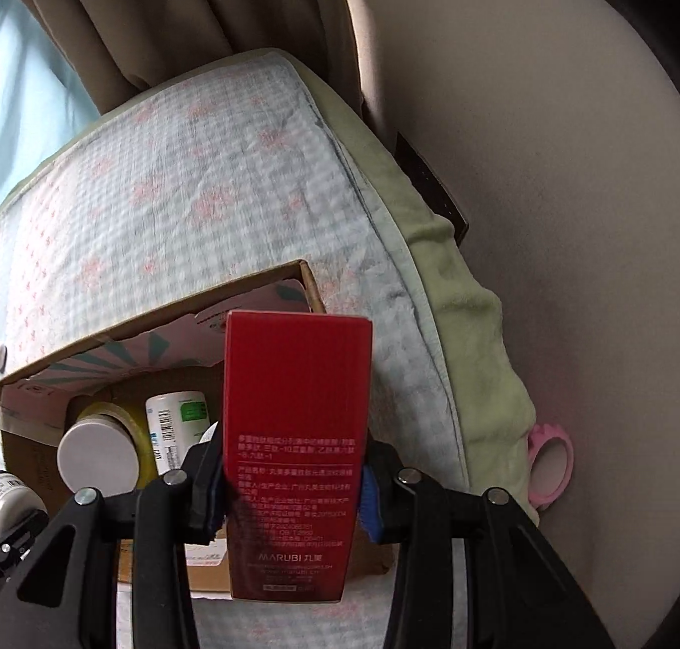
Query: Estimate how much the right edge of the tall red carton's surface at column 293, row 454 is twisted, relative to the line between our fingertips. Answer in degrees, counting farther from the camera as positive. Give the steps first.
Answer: Normal (right, down, forward): x=0.18, y=-0.08, z=-0.98
Line between the fingertips: x=0.99, y=0.01, z=0.17
Result: 1
